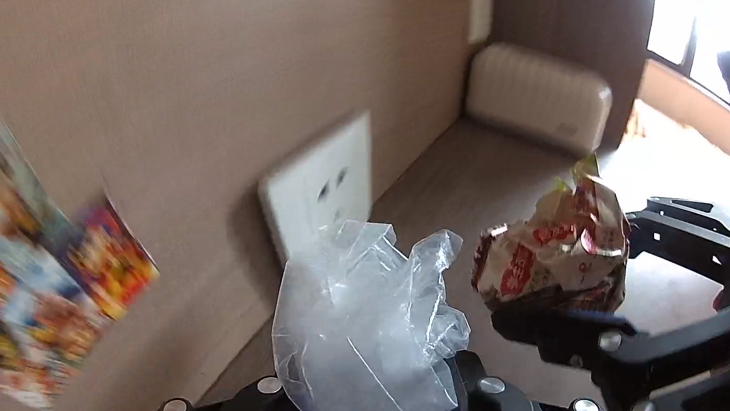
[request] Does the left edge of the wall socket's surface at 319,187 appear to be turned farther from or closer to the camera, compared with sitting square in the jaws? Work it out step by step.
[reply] Normal (right, down, forward): [0.86, 0.25, -0.45]
Line between the fingertips: [1.00, 0.01, -0.02]
Result: Closer
